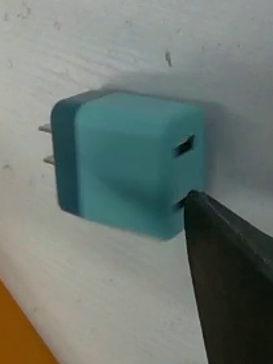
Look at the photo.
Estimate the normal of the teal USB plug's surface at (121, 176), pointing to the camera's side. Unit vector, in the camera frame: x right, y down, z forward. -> x=-0.45, y=0.33, z=-0.83
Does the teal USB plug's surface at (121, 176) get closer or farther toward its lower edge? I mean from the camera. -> Farther
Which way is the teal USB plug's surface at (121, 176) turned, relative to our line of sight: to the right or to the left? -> To the left
